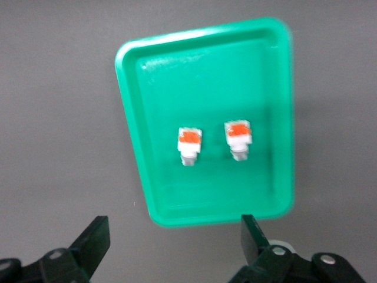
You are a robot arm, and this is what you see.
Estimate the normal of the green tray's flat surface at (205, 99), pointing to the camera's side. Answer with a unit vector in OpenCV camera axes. [-0.06, 0.29, -0.96]
